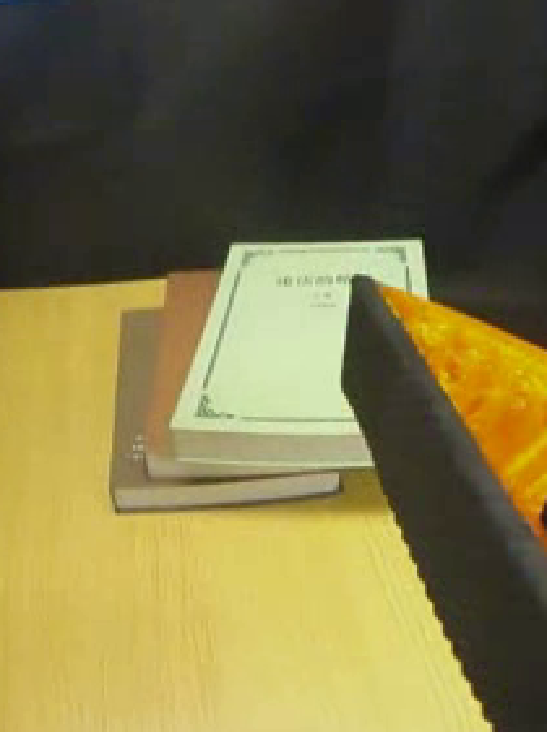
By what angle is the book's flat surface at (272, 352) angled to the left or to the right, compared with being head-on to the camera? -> 10° left
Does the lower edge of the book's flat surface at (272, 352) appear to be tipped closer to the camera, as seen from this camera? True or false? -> True
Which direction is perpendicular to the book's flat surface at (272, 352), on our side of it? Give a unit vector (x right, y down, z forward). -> x=-0.13, y=-0.66, z=-0.74
